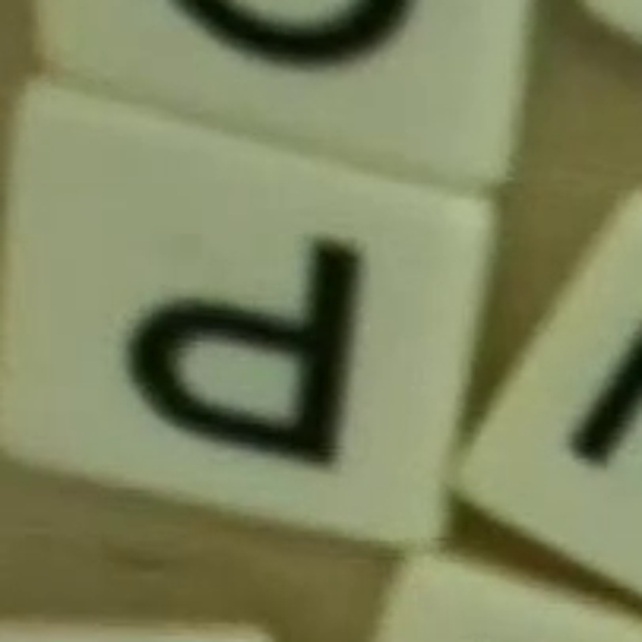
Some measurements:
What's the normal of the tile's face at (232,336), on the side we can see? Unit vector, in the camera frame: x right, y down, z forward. [-0.30, 0.16, -0.94]
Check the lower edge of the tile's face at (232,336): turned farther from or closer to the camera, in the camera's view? farther from the camera
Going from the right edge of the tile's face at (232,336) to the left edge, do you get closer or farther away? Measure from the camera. farther away
